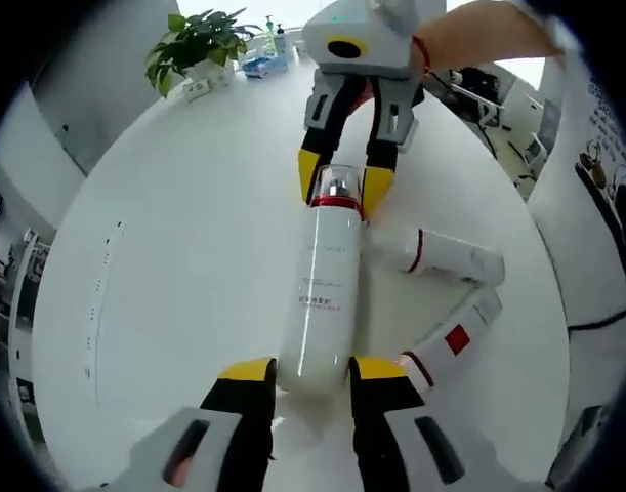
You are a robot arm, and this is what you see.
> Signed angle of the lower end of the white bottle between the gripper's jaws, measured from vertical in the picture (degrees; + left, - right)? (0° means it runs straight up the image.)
8
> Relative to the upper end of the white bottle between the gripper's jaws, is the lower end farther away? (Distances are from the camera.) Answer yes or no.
no
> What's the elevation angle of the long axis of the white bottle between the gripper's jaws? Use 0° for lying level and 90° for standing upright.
0°
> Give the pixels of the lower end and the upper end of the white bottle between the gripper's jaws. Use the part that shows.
(309, 395) and (341, 166)
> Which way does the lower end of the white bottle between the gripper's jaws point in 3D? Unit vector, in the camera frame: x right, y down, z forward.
[-0.15, 0.87, -0.48]
